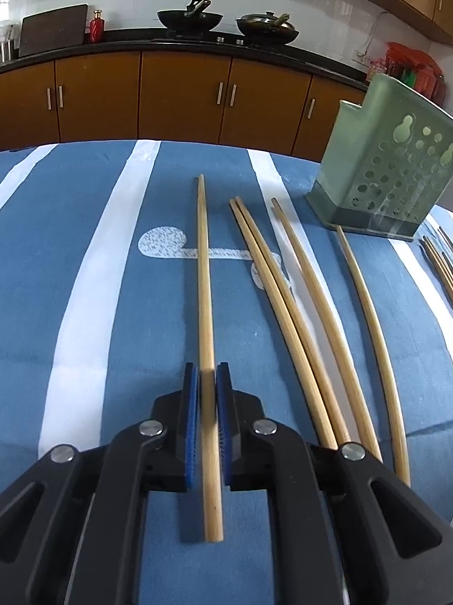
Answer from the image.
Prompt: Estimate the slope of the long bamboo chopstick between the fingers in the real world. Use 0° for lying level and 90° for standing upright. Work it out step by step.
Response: Ends: upper (200, 174); lower (214, 542)
Axis, lower to upper (right, down, forward): (-0.08, -0.77, 0.63)
Up: (0.18, -0.61, -0.77)
Result: 1 degree

